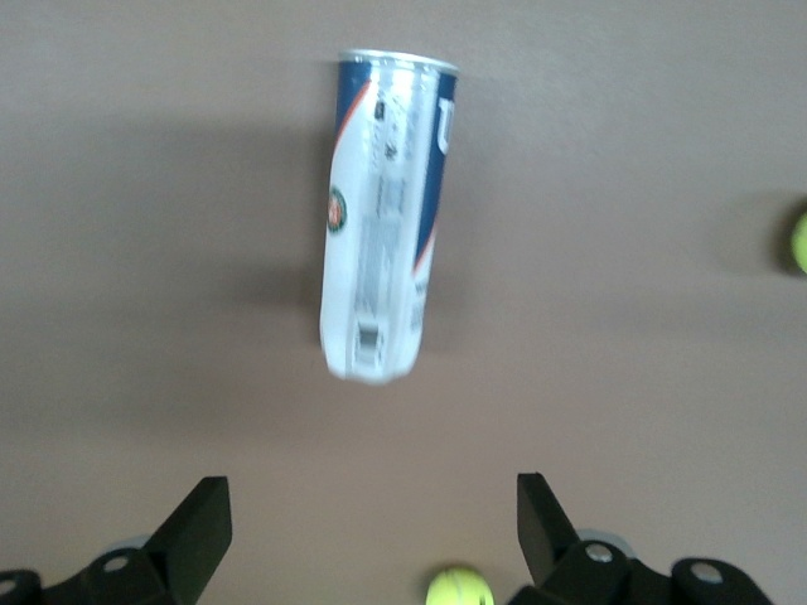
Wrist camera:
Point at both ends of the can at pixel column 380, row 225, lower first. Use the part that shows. column 363, row 382 and column 400, row 53
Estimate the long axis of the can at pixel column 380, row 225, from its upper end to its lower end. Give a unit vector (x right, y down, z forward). [-0.13, 0.93, 0.35]
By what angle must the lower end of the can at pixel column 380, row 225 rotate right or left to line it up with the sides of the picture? turn it right by 6°
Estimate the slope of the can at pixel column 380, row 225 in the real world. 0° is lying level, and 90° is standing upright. 1°
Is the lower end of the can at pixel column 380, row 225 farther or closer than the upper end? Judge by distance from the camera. farther
